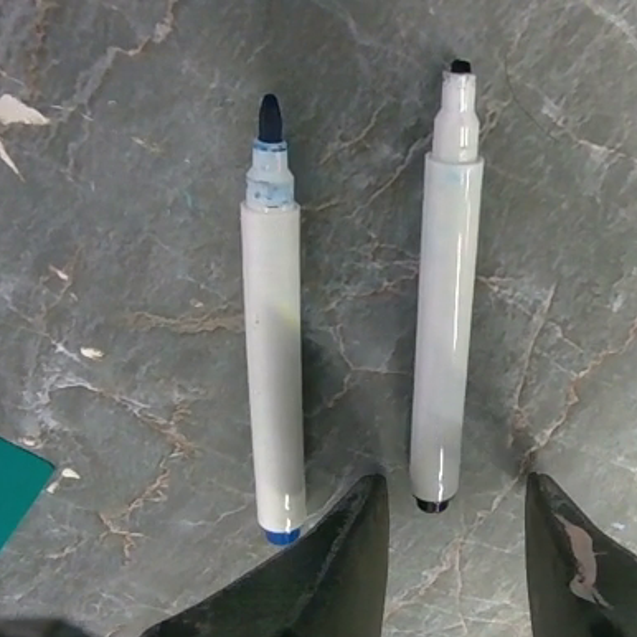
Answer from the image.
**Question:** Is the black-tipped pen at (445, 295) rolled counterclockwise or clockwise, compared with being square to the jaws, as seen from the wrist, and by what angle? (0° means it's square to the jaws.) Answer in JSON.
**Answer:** {"direction": "CW", "degrees": 4}

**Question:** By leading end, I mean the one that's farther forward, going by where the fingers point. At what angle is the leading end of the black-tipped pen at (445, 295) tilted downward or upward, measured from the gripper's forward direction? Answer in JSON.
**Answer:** {"direction": "up", "degrees": 74}

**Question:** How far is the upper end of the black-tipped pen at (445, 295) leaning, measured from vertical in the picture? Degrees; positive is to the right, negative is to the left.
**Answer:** 3

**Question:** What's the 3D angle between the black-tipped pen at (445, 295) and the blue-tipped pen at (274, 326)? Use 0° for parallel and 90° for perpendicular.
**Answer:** 3°

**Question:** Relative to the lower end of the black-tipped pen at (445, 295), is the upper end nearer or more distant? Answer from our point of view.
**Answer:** Nearer

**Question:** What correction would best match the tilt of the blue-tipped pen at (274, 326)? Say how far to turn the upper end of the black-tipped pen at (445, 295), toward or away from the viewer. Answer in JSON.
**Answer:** {"turn": "none", "degrees": 0}

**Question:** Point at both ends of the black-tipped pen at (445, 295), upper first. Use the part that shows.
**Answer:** (458, 59) and (432, 512)

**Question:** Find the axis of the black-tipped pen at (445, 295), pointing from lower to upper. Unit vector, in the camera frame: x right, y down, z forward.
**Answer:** x=-0.04, y=-0.88, z=-0.48

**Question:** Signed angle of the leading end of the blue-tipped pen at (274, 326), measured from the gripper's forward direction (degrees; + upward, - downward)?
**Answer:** 74

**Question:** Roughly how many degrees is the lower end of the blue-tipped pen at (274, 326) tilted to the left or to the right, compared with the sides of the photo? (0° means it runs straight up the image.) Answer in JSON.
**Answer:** {"direction": "right", "degrees": 2}

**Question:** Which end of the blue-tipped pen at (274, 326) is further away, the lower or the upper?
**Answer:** Lower

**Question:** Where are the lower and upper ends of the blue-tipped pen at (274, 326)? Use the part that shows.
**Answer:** (282, 545) and (267, 94)

